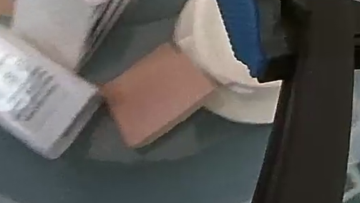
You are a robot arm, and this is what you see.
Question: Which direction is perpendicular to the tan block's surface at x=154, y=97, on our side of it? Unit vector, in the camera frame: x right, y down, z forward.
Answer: (-0.38, -0.58, -0.73)

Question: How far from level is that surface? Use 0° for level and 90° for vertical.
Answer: 35°.

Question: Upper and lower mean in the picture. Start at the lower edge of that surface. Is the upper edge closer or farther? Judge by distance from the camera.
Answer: Farther.

